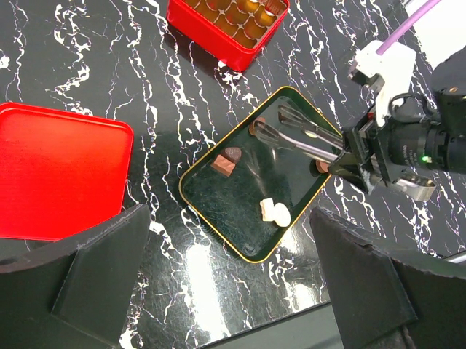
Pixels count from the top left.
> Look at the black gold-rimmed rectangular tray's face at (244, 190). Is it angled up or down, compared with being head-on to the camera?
Up.
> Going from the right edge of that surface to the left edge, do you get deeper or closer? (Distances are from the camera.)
Closer.
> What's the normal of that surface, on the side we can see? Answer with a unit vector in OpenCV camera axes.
(0.31, -0.30, -0.90)
